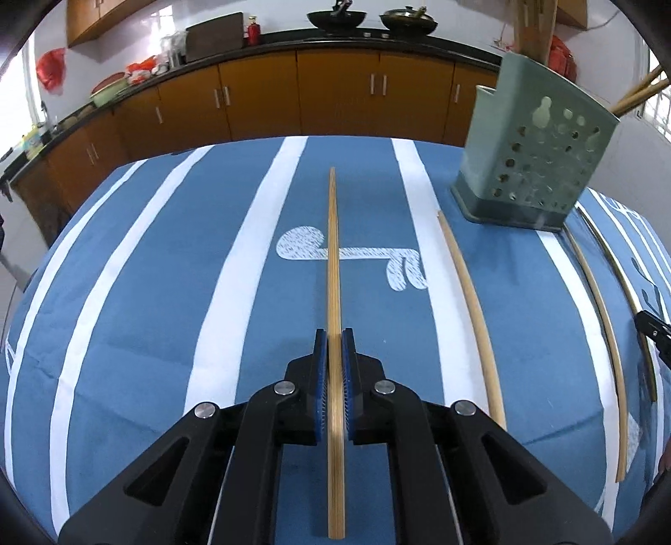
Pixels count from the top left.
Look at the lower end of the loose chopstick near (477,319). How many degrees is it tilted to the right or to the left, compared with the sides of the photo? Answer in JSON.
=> {"direction": "right", "degrees": 15}
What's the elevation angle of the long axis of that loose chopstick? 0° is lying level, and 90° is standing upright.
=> 1°.
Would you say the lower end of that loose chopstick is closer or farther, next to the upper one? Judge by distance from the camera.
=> Closer.
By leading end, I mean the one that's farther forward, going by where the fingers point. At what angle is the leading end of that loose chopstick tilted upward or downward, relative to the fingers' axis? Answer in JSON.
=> {"direction": "up", "degrees": 36}
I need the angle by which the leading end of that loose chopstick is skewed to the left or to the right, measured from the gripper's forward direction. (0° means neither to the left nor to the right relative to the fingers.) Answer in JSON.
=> {"direction": "right", "degrees": 2}
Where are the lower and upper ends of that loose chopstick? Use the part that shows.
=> (498,430) and (439,211)
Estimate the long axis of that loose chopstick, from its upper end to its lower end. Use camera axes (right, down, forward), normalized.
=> (-0.02, 0.78, -0.62)
